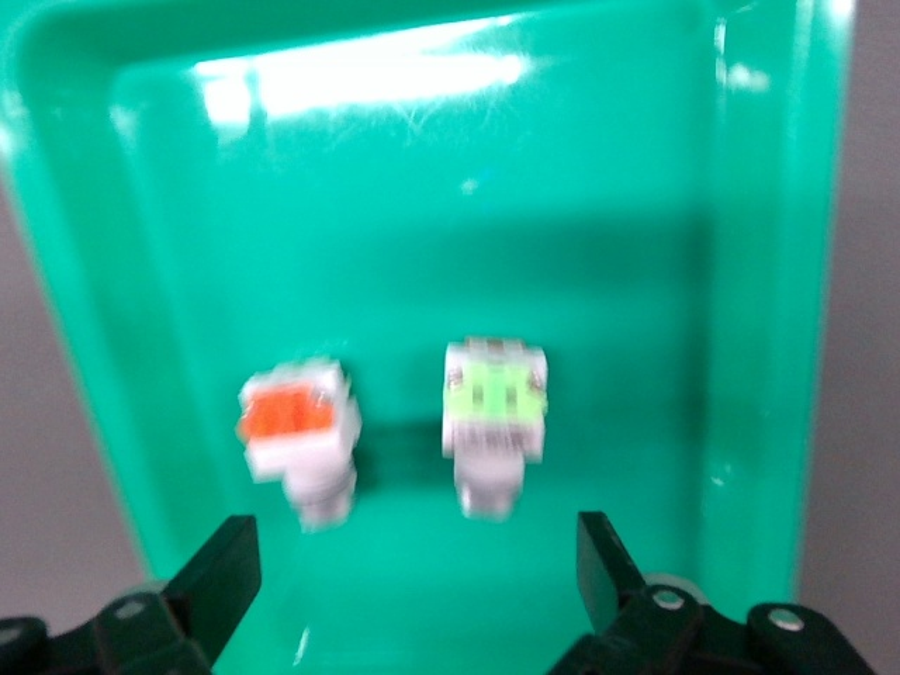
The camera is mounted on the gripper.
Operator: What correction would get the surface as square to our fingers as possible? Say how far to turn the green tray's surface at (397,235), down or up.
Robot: turn it up by 14 degrees
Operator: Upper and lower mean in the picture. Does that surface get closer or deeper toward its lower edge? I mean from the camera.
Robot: deeper
